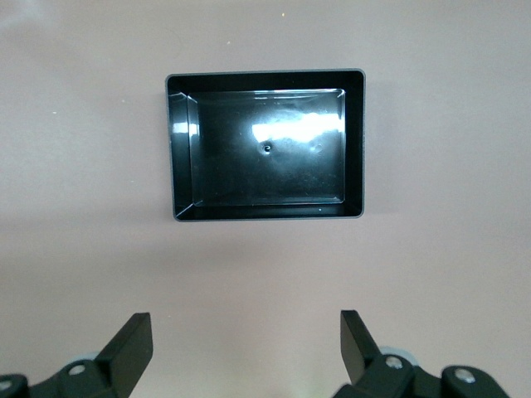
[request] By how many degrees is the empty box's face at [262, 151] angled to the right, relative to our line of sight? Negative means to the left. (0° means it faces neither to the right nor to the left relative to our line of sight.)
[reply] -2
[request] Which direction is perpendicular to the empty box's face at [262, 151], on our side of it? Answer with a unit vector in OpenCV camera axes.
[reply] [-0.03, 0.14, -0.99]
